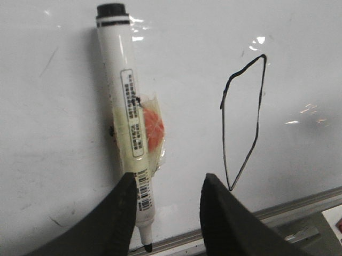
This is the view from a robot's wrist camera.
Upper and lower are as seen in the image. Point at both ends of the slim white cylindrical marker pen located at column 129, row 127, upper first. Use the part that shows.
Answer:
column 106, row 4 and column 152, row 250
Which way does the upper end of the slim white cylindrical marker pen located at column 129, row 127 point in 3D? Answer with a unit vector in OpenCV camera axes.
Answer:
(-0.13, -0.93, -0.35)
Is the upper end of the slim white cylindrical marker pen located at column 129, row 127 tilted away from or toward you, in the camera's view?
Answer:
toward
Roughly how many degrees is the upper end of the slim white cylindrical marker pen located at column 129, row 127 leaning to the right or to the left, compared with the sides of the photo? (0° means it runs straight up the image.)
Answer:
left by 11 degrees
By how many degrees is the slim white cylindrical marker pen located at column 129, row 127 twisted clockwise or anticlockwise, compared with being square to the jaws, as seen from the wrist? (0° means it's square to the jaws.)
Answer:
anticlockwise by 10 degrees
